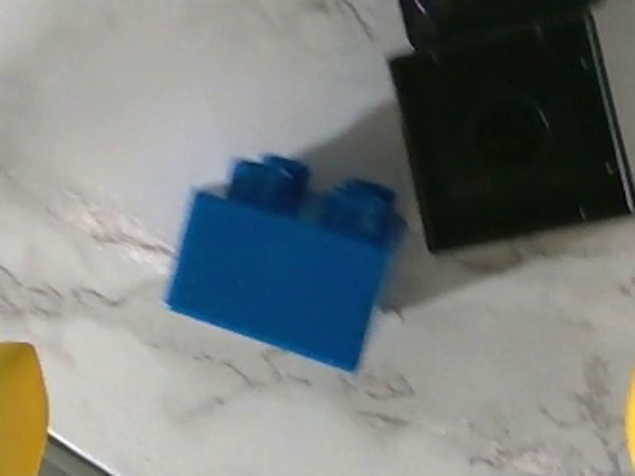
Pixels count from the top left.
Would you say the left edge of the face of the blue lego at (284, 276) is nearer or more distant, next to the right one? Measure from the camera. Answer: more distant
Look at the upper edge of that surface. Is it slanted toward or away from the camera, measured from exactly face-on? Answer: toward
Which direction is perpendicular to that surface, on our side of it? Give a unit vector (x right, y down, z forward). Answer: [-0.20, 0.16, -0.97]
